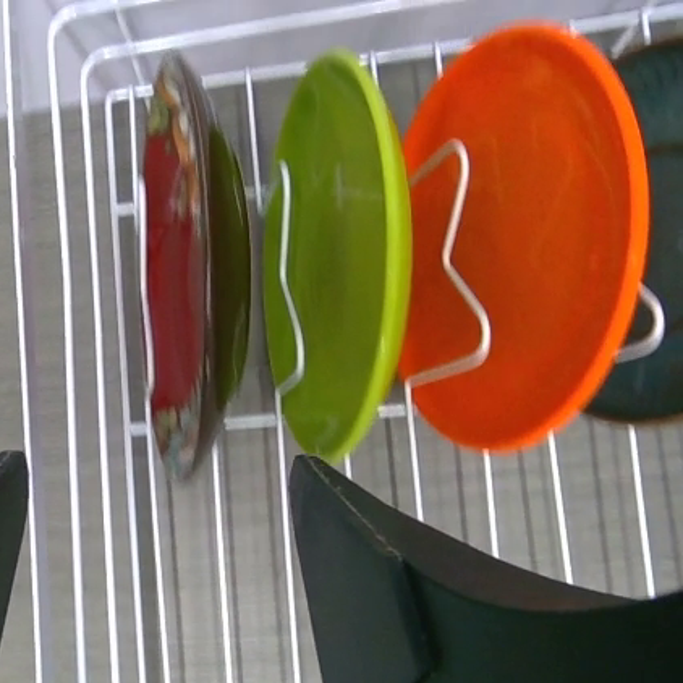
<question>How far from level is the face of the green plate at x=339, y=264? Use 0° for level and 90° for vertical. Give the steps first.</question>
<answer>Normal (right, down, forward): [-0.93, 0.01, -0.38]
Up: [0.10, -0.14, -0.98]
Result: 74°.</answer>
